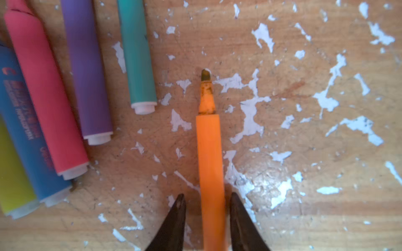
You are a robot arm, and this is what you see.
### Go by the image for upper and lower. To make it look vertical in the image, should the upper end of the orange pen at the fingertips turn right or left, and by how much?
turn it 4 degrees right

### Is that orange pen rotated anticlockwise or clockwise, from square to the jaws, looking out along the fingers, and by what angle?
5 degrees anticlockwise

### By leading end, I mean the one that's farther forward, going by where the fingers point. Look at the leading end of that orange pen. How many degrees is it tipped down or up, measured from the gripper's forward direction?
64 degrees up

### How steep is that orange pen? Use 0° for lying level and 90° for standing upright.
1 degree

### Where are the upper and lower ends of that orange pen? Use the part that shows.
x=204, y=69 and x=218, y=250

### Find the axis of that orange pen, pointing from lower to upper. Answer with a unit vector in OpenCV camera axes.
x=-0.08, y=-1.00, z=-0.03

